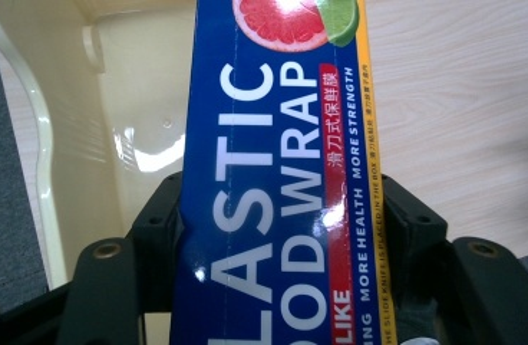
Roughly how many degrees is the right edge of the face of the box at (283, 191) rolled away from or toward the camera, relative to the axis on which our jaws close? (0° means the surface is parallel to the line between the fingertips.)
2 degrees toward

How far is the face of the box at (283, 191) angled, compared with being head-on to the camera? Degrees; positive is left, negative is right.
-5

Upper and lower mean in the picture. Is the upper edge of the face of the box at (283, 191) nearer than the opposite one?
No

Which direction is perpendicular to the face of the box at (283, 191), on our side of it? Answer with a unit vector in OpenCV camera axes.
(0.03, -0.27, -0.96)

